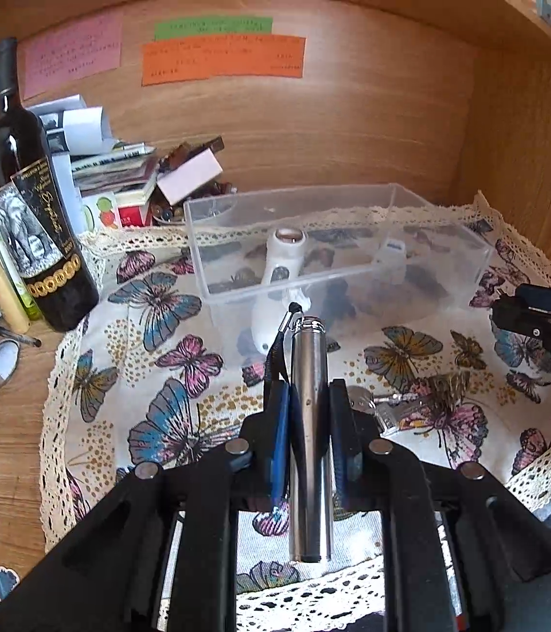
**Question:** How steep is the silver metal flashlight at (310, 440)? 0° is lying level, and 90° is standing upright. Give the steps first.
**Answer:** Ends: upper (307, 316); lower (313, 562)
Axis, lower to upper (right, down, forward): (0.06, -0.76, 0.64)
Up: (0.01, -0.72, -0.70)
Result: 6°

